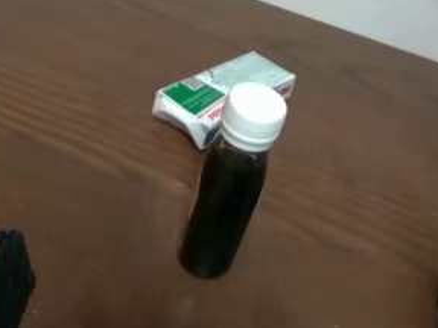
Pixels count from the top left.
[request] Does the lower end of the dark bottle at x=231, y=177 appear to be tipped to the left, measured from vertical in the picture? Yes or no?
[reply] Yes.
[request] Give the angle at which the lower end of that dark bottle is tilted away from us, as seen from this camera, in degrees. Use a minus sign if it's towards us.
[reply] 37
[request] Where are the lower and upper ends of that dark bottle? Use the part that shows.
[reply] x=198, y=277 and x=262, y=84
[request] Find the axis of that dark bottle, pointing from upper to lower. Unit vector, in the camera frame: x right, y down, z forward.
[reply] x=-0.24, y=0.79, z=0.57
